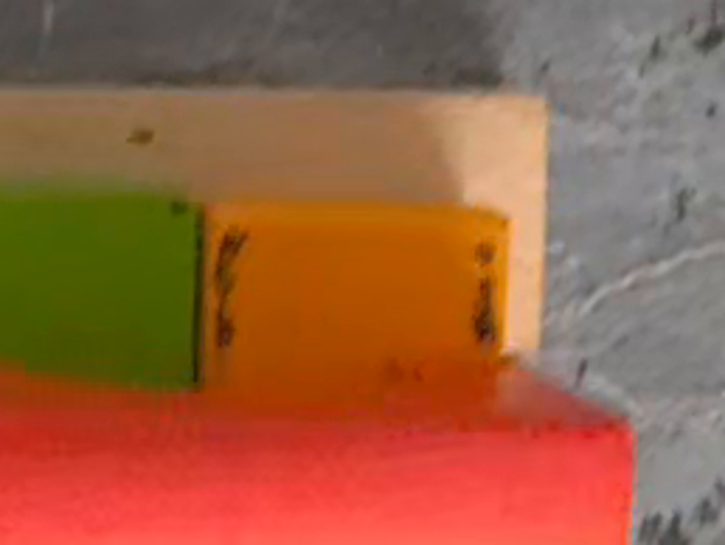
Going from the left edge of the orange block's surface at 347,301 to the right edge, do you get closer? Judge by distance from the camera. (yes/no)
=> no
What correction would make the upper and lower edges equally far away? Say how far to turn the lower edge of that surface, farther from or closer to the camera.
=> turn it closer to the camera by 2°
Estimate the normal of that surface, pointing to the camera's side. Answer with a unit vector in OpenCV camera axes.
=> [0.24, 0.01, -0.97]
